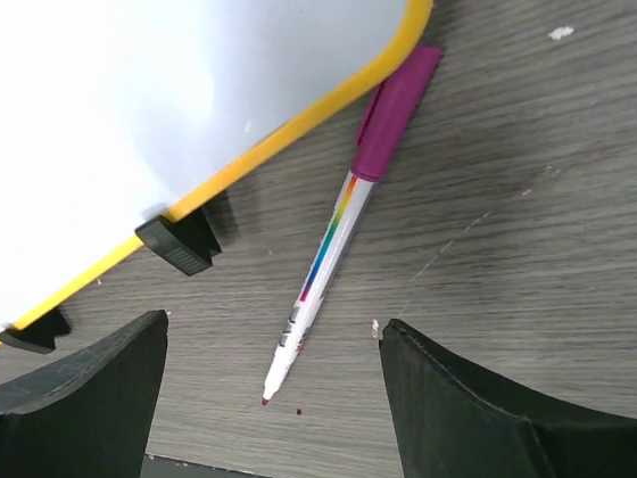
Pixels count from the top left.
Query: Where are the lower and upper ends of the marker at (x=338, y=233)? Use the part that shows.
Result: (x=264, y=405) and (x=420, y=42)
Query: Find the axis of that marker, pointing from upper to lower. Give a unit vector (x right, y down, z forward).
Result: x=-0.33, y=0.81, z=0.48
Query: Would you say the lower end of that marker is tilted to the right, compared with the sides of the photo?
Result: No.
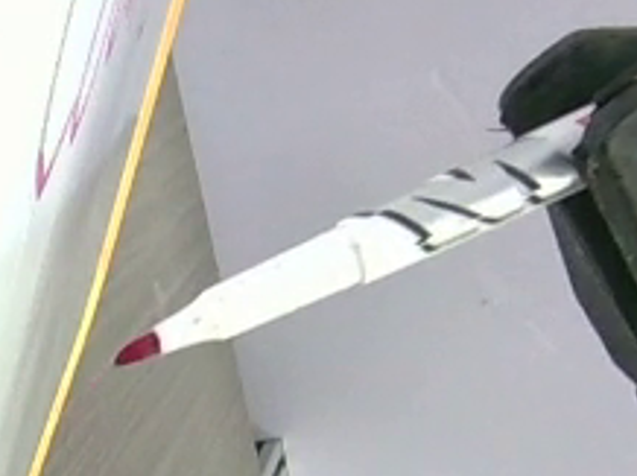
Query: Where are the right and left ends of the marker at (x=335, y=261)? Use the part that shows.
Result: (x=604, y=141) and (x=113, y=360)
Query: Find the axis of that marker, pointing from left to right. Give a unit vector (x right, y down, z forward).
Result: x=0.90, y=-0.38, z=0.20
